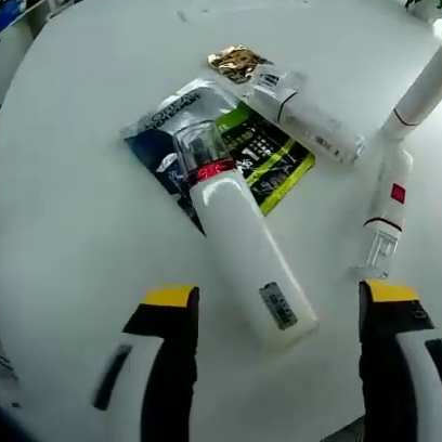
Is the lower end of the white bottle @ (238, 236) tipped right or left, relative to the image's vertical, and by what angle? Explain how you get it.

Ends: lower (292, 343); upper (192, 124)
Result: 25° right

